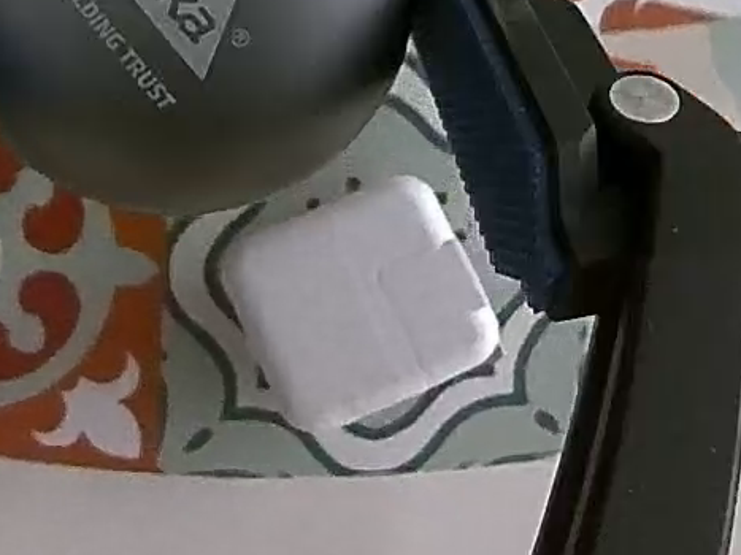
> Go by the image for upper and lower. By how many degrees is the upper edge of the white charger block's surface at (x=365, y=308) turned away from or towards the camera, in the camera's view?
Towards the camera by 2°
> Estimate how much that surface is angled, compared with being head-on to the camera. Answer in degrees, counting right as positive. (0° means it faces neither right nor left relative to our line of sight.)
3
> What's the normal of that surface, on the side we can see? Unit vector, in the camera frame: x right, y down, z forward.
[0.06, 0.01, -1.00]
